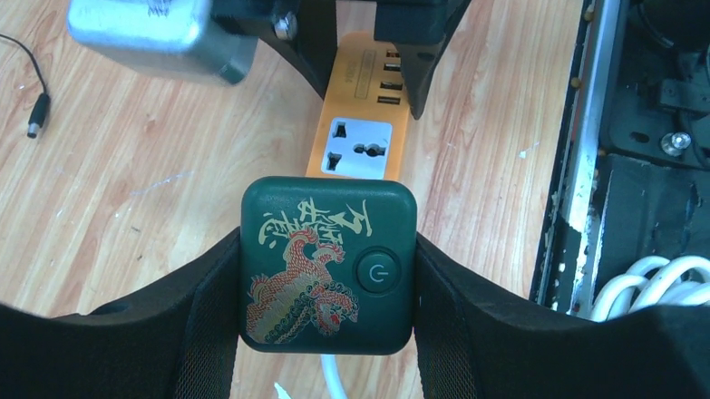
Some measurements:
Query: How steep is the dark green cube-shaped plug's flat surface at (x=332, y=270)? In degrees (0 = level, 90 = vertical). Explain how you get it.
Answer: Normal (right, down, forward): [0.06, -0.09, -0.99]
Up: [-0.02, -0.21, -0.98]
Result: 9 degrees
